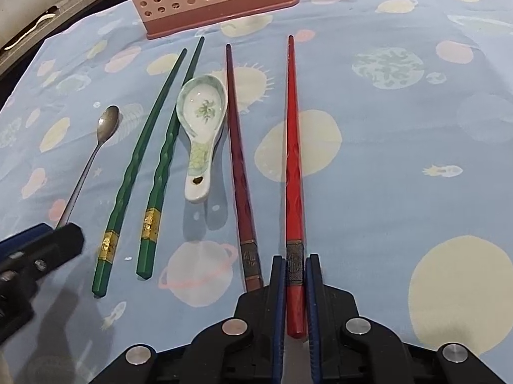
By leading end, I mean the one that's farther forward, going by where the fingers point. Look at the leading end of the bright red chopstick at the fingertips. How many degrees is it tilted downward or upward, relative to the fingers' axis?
36 degrees upward
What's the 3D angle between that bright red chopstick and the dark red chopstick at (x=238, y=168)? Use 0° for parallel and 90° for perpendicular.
11 degrees
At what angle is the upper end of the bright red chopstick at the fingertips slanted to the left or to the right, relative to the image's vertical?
1 degree to the left
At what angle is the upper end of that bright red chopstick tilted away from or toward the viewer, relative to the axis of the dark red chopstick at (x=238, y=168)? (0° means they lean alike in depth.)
4 degrees away from the viewer
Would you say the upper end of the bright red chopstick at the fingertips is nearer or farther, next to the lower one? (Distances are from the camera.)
Farther
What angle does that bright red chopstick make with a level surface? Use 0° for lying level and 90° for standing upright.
4 degrees
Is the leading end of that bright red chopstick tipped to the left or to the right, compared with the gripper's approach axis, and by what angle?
2 degrees to the left
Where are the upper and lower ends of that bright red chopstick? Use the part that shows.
(x=290, y=35) and (x=297, y=340)
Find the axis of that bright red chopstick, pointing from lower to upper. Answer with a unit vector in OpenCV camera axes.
x=0.06, y=-0.78, z=0.62
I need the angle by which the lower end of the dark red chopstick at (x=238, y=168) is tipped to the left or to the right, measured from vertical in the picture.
6 degrees to the right
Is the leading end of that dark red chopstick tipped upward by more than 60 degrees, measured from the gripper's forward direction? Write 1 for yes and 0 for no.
0
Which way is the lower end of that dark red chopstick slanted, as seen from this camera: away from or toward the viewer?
Toward the viewer
